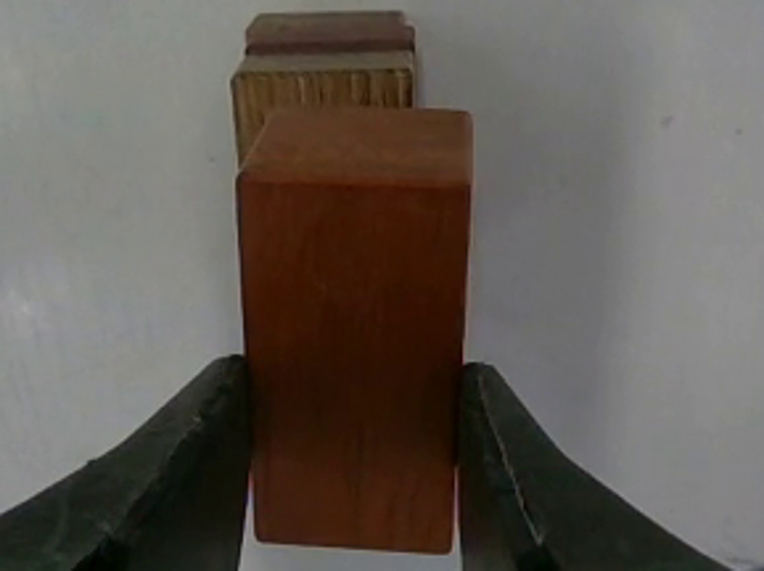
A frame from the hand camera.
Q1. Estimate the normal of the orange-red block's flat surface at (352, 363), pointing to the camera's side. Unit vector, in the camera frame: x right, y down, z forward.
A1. x=-0.06, y=0.44, z=-0.90

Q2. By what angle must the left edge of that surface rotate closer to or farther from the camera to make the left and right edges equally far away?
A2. turn it closer to the camera by 5 deg

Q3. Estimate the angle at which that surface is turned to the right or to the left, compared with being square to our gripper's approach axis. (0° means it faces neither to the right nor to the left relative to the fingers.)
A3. left by 2 deg

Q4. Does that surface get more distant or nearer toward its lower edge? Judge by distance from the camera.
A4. more distant

